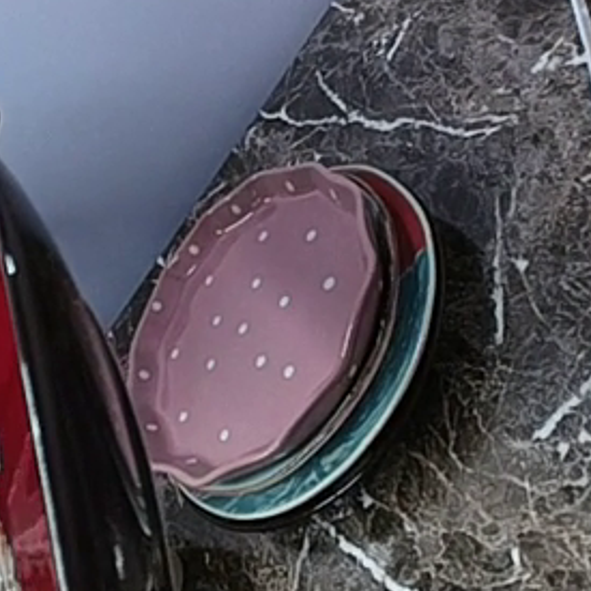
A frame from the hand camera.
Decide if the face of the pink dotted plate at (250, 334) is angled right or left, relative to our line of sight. Left
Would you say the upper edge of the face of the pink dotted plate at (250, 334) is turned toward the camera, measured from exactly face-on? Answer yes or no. No
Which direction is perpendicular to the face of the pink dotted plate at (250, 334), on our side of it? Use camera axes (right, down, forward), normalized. (-0.69, -0.39, -0.61)
